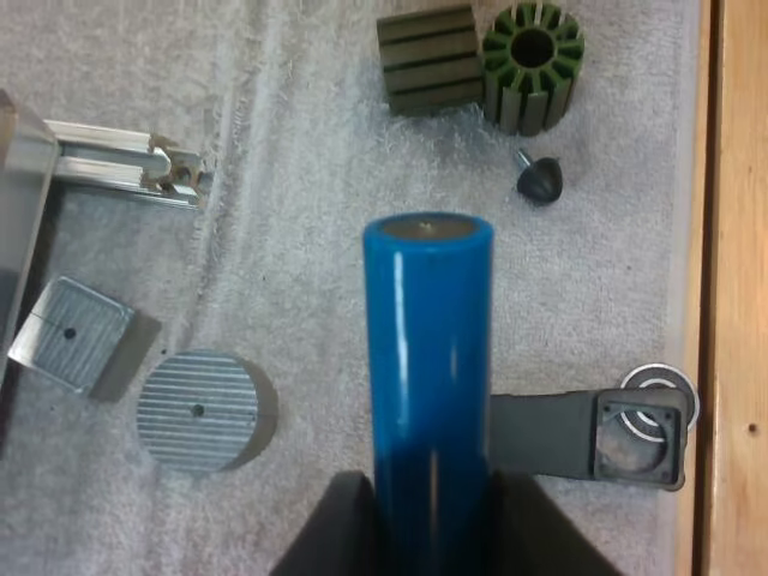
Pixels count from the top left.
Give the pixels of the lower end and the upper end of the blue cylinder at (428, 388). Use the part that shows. (432, 575) and (426, 213)
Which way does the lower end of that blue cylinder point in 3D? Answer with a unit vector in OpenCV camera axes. x=0.04, y=0.94, z=0.35
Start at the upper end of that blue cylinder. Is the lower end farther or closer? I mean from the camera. farther
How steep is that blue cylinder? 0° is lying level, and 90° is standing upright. 31°
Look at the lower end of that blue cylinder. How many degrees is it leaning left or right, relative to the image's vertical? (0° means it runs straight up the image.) right by 1°
